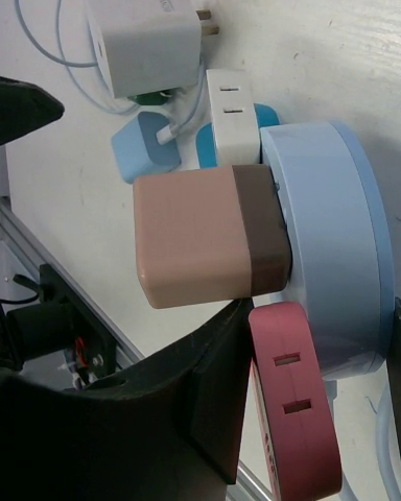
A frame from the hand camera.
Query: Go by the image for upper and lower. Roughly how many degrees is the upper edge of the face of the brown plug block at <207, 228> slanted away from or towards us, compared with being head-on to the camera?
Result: 32 deg away
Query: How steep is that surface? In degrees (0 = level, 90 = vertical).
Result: 61 deg
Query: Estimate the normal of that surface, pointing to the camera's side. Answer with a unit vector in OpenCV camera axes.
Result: (-0.12, -0.48, -0.87)
